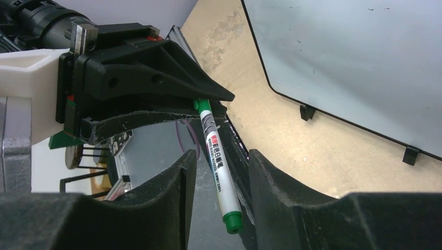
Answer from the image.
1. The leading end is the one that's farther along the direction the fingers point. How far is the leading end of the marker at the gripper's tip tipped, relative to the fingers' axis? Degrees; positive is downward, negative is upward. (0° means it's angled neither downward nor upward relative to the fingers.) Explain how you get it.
Ends: upper <202, 98>; lower <236, 233>
Axis, lower to upper (right, down, forward): x=-0.19, y=-0.59, z=0.79
Fingers: x=0.01, y=-0.77, z=0.64
Result: 14
